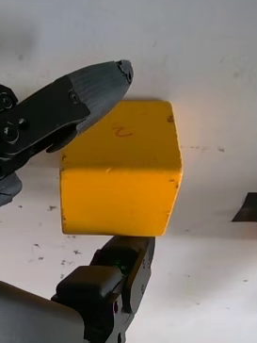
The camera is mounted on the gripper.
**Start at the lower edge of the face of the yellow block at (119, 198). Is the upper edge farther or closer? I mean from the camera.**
closer

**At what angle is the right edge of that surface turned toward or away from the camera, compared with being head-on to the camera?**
4 degrees away from the camera

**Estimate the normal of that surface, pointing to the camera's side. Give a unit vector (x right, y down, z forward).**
(0.06, 0.69, -0.72)

